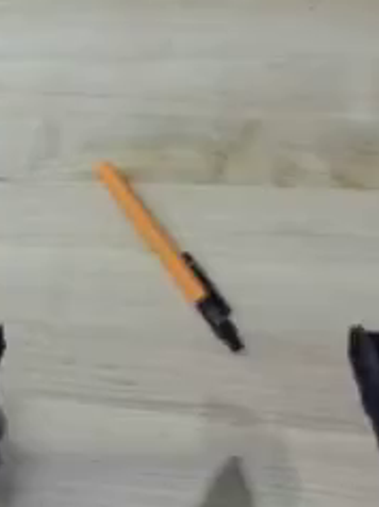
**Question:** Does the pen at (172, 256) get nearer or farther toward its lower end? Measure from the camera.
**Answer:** nearer

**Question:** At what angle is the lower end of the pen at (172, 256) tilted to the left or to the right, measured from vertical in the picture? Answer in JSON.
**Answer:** {"direction": "right", "degrees": 38}

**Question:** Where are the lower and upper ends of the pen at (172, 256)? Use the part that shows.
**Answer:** (243, 348) and (100, 163)

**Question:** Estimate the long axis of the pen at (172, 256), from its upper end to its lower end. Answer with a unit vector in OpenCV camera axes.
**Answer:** x=0.55, y=0.70, z=-0.46

